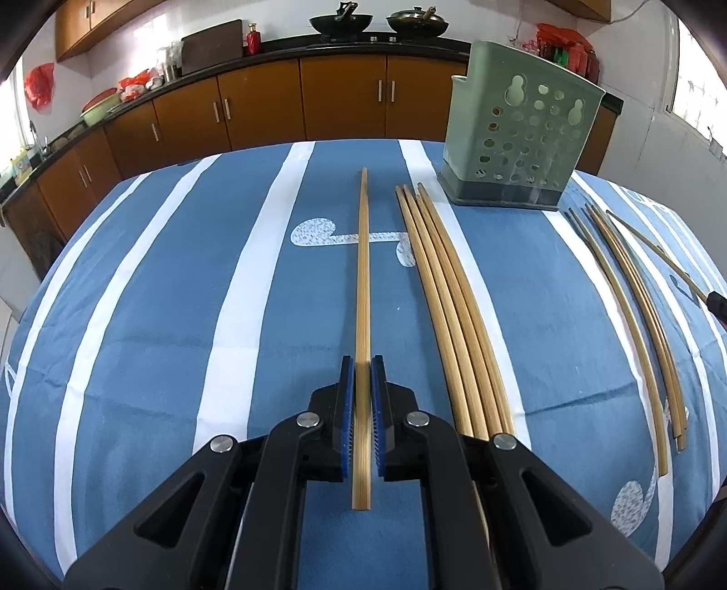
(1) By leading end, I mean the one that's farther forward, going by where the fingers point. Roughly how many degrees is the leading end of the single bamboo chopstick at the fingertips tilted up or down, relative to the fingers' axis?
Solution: 35 degrees up
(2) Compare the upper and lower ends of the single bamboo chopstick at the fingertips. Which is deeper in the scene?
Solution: upper
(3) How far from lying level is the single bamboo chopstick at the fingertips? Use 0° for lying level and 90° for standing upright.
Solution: 1 degree
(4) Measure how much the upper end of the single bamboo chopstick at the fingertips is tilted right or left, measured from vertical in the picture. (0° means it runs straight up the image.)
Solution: 0 degrees
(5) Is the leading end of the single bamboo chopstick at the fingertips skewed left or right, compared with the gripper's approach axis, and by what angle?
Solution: 0 degrees
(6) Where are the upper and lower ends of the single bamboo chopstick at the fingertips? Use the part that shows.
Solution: (363, 168) and (362, 510)
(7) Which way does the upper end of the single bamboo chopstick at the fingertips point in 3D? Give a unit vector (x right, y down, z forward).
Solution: (0.00, -0.77, 0.63)
